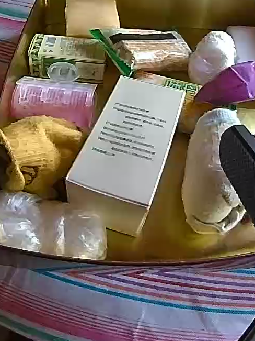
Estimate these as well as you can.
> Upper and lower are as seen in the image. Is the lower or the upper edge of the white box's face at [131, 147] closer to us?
the lower edge
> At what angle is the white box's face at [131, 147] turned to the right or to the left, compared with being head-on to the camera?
to the right by 6°
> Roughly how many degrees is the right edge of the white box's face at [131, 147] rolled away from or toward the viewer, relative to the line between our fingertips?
toward the viewer by 2°
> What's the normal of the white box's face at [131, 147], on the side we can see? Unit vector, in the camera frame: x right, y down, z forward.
(0.08, -0.52, -0.85)
